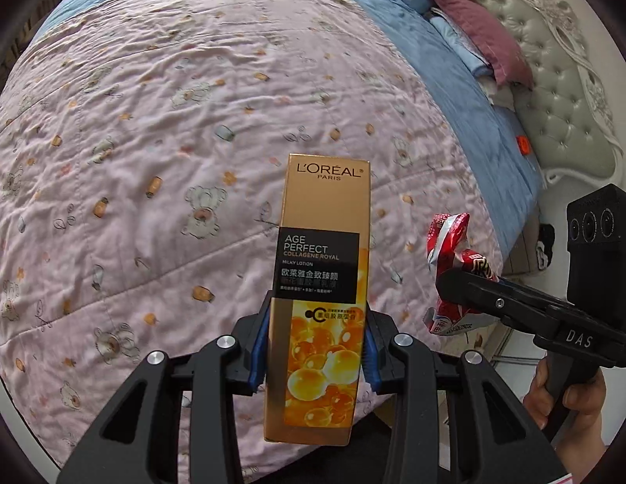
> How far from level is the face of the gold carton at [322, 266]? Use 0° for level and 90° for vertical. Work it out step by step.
Normal (right, down, forward): (0.00, -0.19, -0.98)
Up: (0.39, -0.16, -0.91)
Result: 23 degrees
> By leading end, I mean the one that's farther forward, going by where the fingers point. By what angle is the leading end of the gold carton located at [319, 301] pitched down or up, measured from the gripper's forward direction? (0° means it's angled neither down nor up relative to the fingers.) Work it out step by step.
Ends: upper [325, 155]; lower [310, 444]
Axis, lower to upper (right, down, forward): (0.05, -0.99, 0.16)
Fingers: (-0.01, -0.29, 0.96)
Result: 64 degrees up
